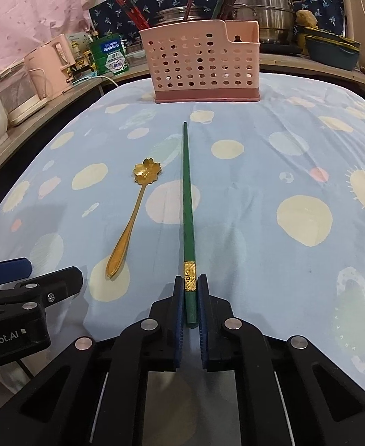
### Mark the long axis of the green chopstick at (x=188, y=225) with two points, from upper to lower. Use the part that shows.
(x=184, y=122) and (x=192, y=328)

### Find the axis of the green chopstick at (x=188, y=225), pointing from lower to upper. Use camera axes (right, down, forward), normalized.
[-0.01, -0.77, 0.64]

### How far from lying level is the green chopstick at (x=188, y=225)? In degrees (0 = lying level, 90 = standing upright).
2°

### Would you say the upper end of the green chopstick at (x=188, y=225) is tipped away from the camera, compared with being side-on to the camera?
yes

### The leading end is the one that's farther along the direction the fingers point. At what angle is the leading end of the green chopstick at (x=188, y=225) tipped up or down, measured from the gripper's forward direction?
37° up

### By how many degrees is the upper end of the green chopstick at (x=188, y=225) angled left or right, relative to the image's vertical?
2° left

